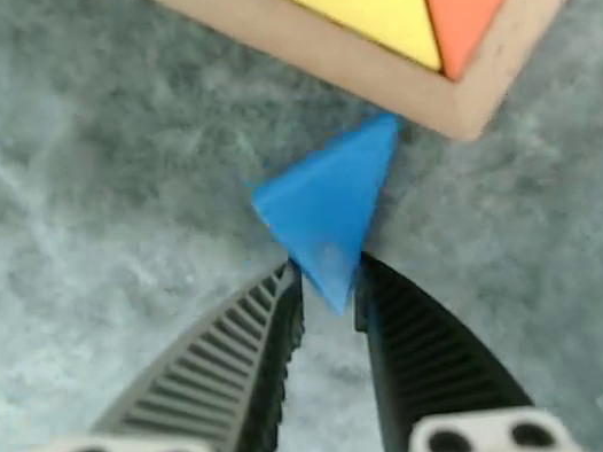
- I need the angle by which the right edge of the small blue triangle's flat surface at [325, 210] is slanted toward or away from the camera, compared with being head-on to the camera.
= 4 degrees away
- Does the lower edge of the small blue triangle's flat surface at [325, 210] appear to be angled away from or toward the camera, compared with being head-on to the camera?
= away
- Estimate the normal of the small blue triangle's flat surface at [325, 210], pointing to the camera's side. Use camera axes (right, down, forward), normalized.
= x=0.03, y=0.44, z=-0.90
